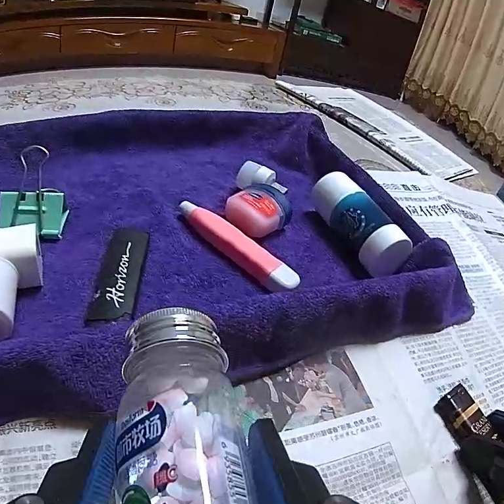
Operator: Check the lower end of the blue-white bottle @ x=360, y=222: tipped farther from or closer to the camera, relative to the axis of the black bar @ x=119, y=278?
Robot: farther
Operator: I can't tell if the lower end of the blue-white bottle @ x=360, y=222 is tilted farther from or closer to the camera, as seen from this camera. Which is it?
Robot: closer
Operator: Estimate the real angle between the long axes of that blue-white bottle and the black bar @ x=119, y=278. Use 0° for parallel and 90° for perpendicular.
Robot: 26 degrees
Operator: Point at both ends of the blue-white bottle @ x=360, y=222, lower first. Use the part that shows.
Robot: x=399, y=269 and x=319, y=178
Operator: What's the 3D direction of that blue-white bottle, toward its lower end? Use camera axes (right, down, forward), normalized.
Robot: x=0.44, y=0.68, z=-0.59
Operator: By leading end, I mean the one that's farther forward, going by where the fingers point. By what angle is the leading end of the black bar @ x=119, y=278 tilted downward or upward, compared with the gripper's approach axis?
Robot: 35 degrees up
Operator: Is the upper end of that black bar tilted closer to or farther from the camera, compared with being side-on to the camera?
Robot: farther
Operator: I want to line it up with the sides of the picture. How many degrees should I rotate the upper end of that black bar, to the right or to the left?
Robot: turn it 17 degrees left
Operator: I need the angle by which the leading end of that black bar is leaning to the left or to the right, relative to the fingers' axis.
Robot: 7 degrees right
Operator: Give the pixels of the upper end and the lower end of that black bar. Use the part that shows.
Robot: x=134, y=228 and x=104, y=328
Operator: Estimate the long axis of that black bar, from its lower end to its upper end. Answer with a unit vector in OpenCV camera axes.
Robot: x=-0.02, y=-0.63, z=0.77
